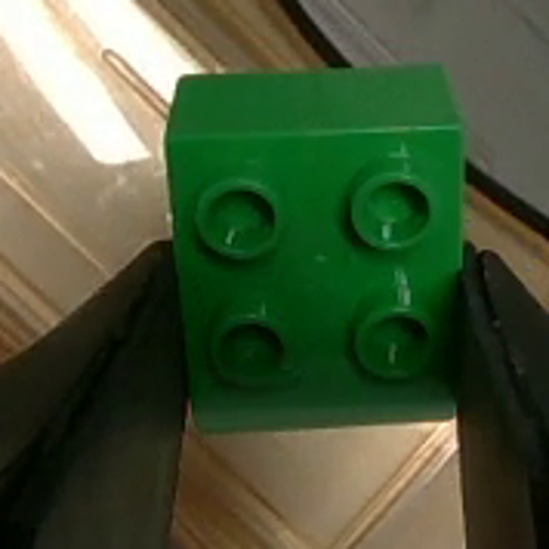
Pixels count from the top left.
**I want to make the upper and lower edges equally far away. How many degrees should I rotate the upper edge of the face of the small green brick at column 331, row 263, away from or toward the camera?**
turn it away from the camera by 25°

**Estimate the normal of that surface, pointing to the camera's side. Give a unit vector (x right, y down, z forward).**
x=-0.02, y=0.43, z=-0.90

